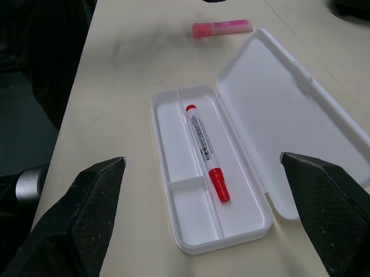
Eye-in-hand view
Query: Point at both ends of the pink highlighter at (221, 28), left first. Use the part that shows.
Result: (192, 31) and (252, 25)
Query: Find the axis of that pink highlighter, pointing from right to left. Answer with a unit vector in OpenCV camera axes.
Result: x=-0.98, y=0.14, z=-0.12
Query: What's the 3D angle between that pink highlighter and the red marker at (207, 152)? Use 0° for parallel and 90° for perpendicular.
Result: 87°
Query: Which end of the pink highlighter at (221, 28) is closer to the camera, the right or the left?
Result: the left end
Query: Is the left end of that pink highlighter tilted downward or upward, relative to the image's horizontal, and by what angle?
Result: 5° downward
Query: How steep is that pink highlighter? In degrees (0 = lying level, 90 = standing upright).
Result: 3°
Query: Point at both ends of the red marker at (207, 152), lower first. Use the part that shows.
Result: (225, 201) and (189, 105)
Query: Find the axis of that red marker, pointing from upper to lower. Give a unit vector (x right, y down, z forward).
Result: x=0.24, y=0.77, z=-0.59
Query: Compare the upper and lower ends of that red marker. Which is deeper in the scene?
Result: the upper end
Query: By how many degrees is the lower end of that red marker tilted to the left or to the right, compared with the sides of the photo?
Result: 20° to the right
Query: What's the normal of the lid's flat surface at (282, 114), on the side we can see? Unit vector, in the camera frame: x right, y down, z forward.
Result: x=-0.86, y=-0.16, z=-0.49
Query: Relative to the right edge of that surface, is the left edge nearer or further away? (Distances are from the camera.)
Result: further away
